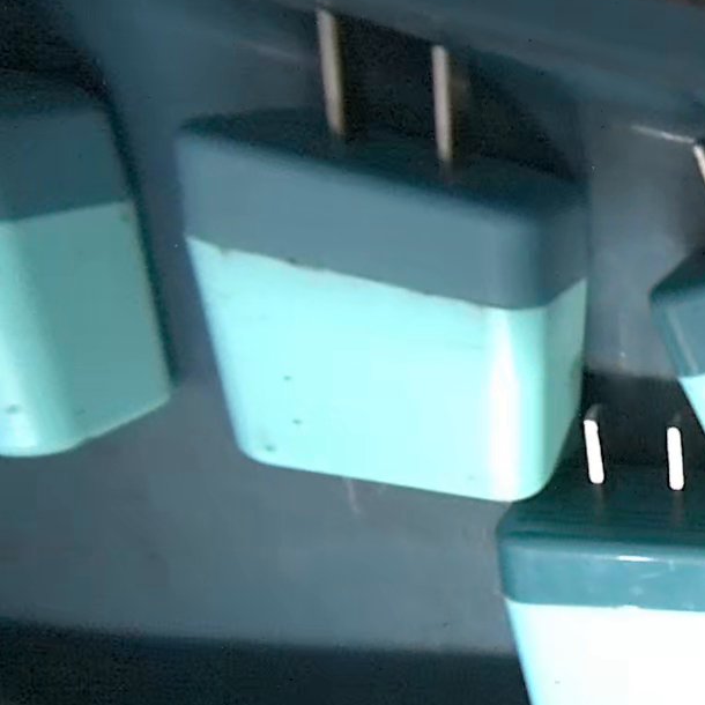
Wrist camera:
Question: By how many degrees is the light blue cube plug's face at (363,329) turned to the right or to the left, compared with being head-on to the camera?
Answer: 30° left.

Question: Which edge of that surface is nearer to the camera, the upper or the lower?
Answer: Upper.

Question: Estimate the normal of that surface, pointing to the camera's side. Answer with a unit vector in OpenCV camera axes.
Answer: (-0.48, 0.37, -0.80)

